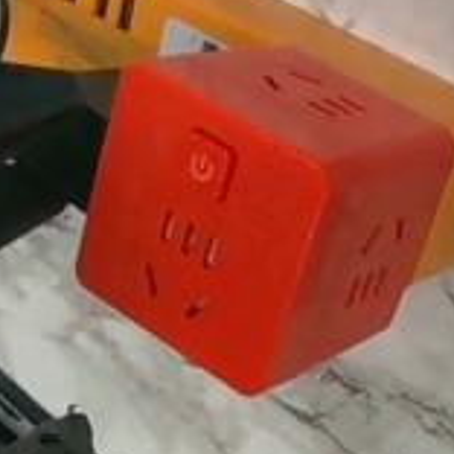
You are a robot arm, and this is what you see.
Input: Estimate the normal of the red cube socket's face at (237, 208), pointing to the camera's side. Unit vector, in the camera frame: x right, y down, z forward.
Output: (-0.60, 0.22, -0.77)
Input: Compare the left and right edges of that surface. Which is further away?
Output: the left edge
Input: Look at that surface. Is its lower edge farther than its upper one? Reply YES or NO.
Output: YES
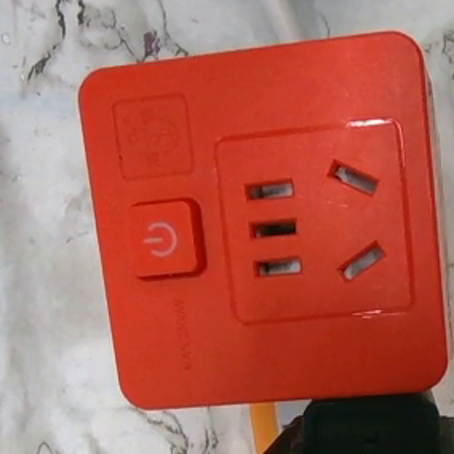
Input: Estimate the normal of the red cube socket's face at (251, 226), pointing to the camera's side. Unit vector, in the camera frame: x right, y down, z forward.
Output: (-0.33, -0.02, -0.94)
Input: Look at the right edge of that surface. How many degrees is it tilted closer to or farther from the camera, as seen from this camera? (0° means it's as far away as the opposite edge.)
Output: closer to the camera by 17 degrees
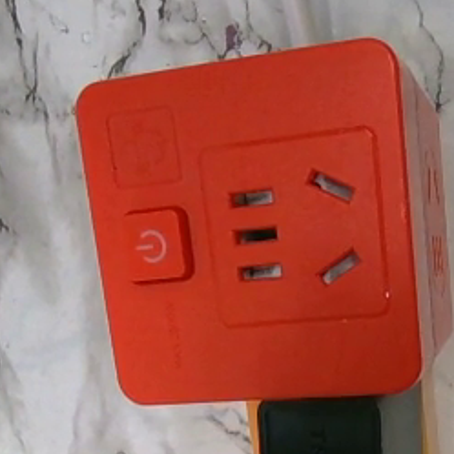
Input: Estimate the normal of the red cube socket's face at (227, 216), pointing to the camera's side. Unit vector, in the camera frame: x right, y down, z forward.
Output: (-0.36, 0.00, -0.93)
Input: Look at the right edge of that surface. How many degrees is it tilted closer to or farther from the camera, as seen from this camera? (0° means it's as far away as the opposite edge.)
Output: closer to the camera by 21 degrees
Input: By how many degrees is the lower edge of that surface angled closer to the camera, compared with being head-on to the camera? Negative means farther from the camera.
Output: 1
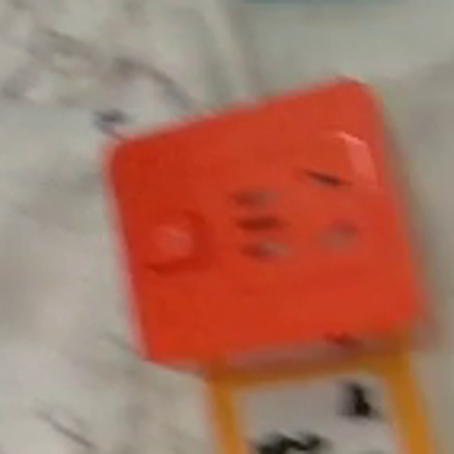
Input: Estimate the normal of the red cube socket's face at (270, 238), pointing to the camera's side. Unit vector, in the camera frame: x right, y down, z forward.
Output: (-0.18, -0.16, -0.97)
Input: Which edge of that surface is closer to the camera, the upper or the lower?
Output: the lower edge
